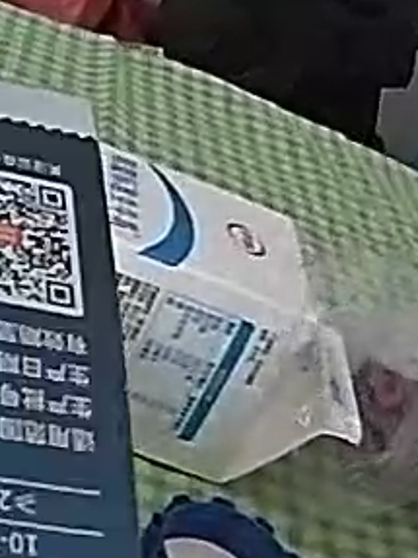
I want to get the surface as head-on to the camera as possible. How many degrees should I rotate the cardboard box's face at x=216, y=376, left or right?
turn it left by 6°

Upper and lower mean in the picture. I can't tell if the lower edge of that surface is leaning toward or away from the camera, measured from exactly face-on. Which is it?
away

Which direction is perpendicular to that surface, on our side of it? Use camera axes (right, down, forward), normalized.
x=0.09, y=0.49, z=-0.87

